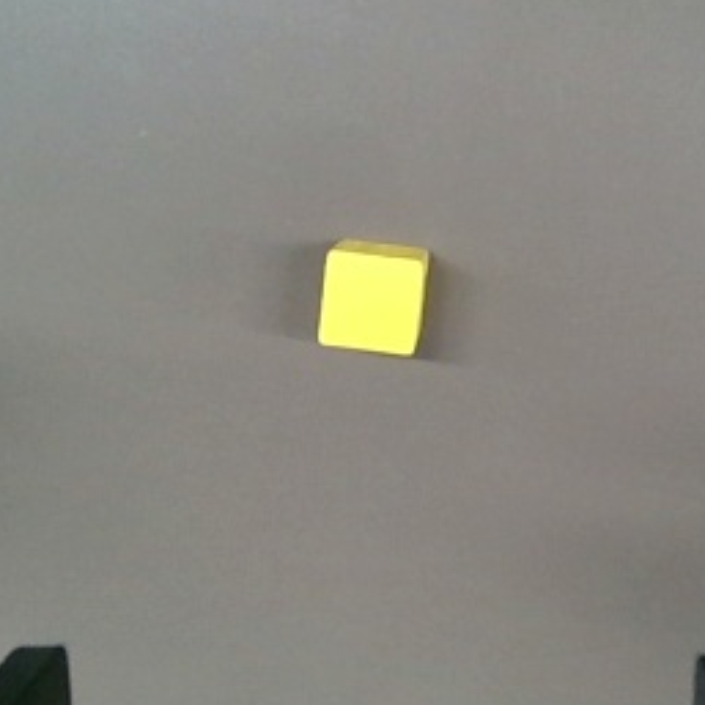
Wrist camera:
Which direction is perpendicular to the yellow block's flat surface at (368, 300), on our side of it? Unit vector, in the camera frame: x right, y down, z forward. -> (-0.08, 0.21, -0.97)
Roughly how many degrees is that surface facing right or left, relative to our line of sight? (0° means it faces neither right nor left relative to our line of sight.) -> left by 4°
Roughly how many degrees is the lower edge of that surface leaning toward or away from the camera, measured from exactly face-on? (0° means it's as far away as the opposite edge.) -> away by 10°
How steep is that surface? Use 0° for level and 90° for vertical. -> 3°
